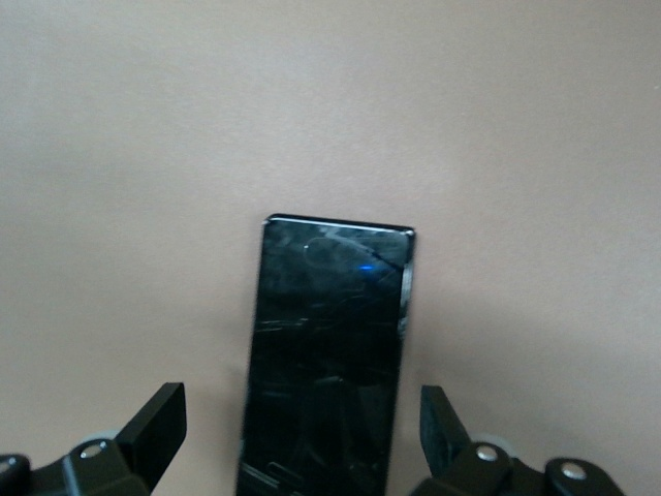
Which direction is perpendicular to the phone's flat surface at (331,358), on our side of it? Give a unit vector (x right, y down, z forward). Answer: [-0.12, 0.02, -0.99]
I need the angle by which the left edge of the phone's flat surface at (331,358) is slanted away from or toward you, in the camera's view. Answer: 7° away from me
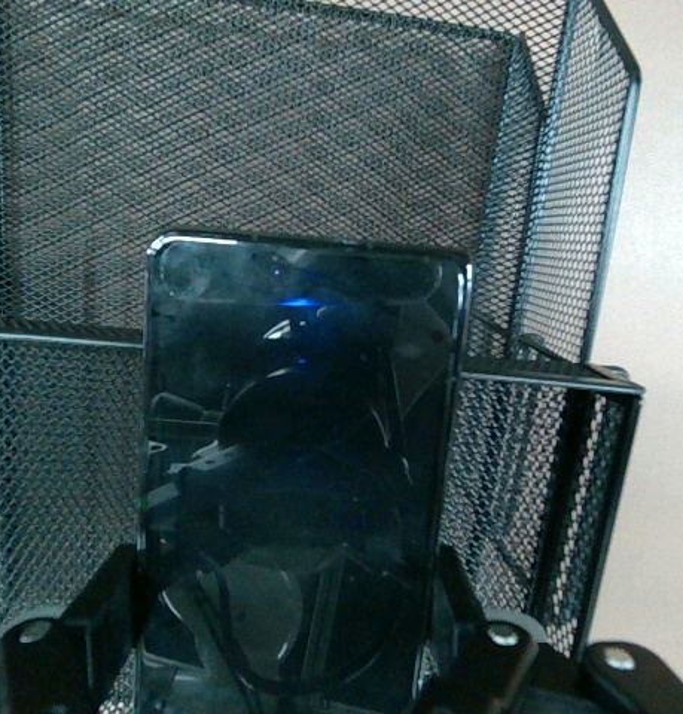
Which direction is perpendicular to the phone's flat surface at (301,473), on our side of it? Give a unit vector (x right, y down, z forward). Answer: [0.01, 0.12, -0.99]
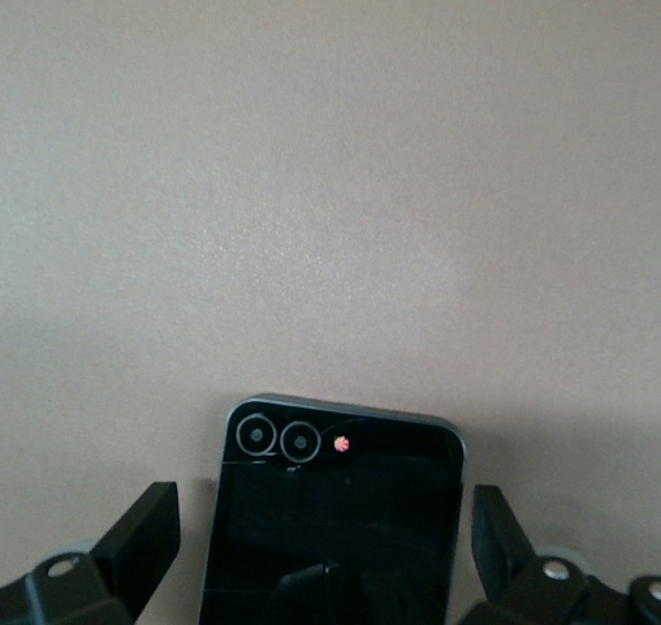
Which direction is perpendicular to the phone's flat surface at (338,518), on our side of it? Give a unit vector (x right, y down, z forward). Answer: [-0.09, -0.06, -0.99]
